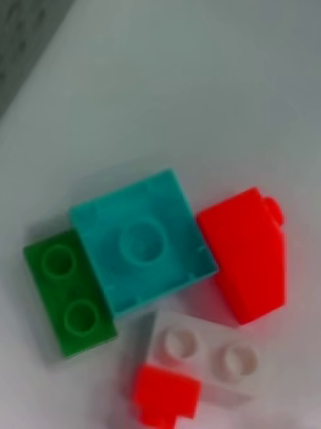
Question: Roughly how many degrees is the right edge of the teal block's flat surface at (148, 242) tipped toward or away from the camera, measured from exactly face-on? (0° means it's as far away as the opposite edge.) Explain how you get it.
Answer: Normal (right, down, forward): (0.16, -0.22, -0.96)
Result: Away by 9°

